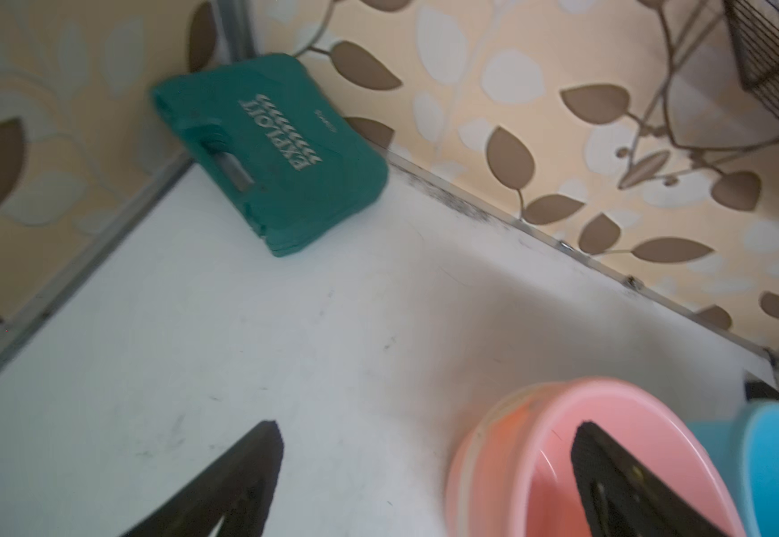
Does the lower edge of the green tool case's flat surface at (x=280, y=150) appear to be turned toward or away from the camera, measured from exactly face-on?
Toward.
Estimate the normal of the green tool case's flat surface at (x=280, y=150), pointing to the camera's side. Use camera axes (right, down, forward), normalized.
x=0.22, y=-0.39, z=-0.90
